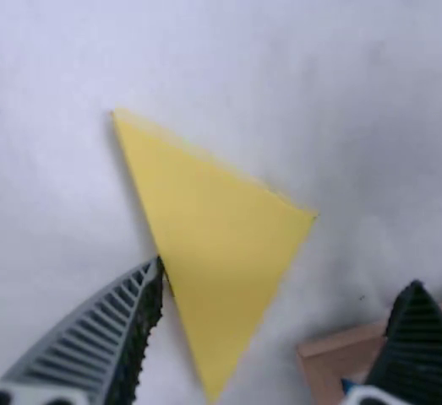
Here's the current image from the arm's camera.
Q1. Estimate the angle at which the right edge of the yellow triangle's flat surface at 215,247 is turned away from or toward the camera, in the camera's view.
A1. Away from the camera by 5 degrees

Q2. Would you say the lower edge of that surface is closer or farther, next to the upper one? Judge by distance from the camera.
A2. Farther

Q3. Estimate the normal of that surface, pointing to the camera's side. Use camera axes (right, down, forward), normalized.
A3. x=0.10, y=0.18, z=-0.98

